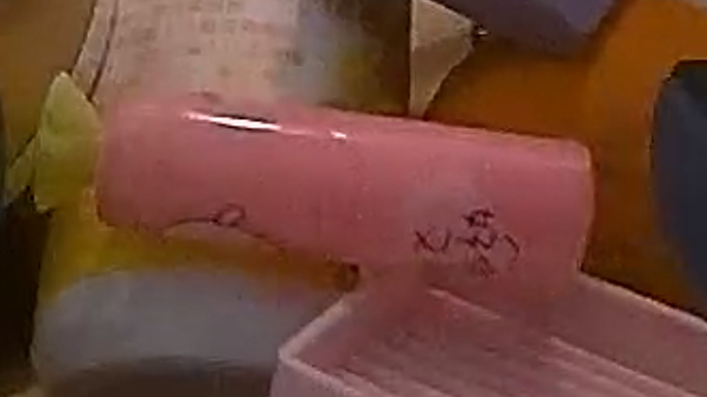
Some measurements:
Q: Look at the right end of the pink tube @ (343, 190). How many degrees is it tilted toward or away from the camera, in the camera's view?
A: 0°
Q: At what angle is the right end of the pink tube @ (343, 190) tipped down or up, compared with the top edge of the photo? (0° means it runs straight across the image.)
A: down by 8°
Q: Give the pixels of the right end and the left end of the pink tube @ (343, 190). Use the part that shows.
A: (591, 222) and (97, 151)
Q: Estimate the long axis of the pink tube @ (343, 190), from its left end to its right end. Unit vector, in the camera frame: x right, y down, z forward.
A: (0.99, 0.14, 0.01)
